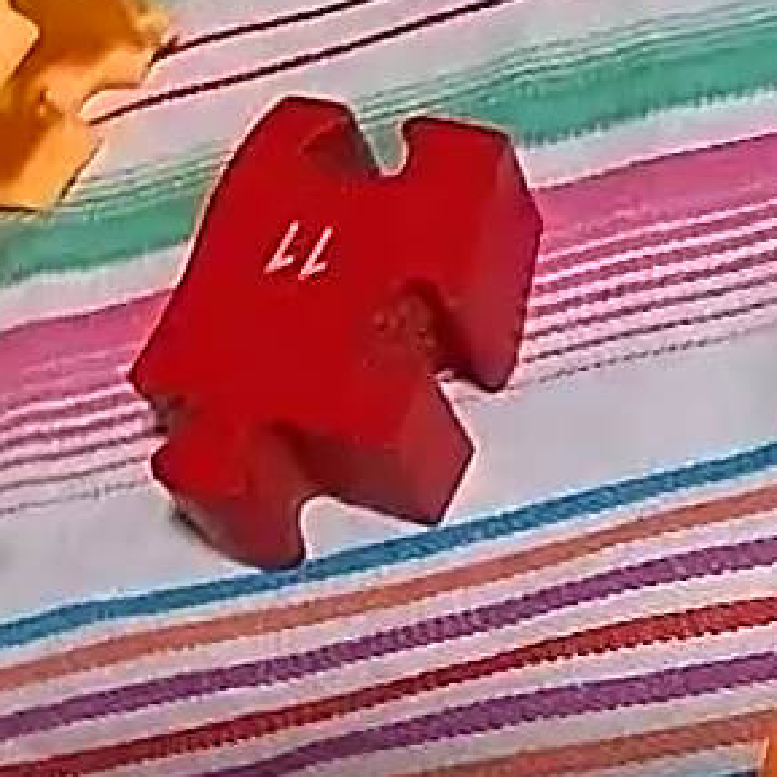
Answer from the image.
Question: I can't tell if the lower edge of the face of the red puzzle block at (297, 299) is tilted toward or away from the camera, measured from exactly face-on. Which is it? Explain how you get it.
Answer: Normal (right, down, forward): [-0.30, -0.51, -0.81]
Result: toward

